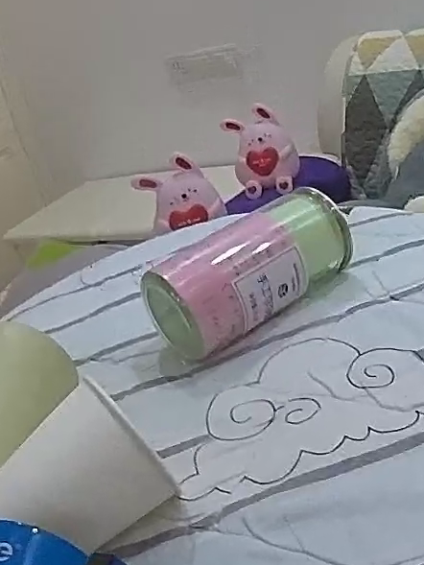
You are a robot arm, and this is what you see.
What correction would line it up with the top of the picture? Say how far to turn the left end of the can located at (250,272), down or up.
turn it up by 32 deg
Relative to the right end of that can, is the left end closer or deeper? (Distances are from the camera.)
closer
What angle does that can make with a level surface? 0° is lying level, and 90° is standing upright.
2 deg
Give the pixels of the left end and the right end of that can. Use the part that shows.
(158,332) and (344,216)
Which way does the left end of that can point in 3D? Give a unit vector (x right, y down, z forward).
(-0.78, 0.49, -0.39)
